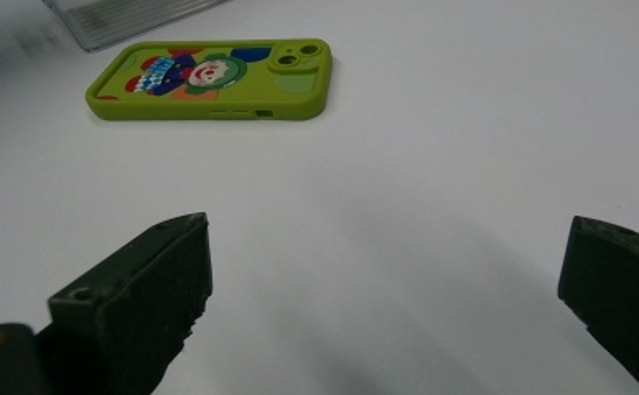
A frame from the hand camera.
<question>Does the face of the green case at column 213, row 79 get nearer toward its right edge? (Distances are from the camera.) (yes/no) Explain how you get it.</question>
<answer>Normal (right, down, forward): [-0.12, -0.62, -0.78]
Result: yes</answer>
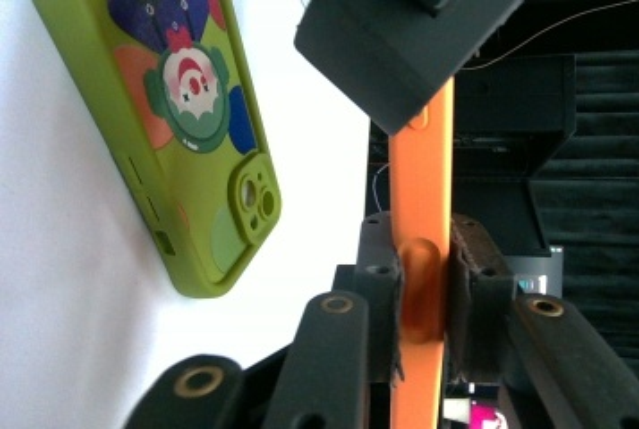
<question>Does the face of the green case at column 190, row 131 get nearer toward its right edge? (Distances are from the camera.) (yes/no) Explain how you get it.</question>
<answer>Normal (right, down, forward): [0.94, 0.02, -0.33]
Result: no</answer>
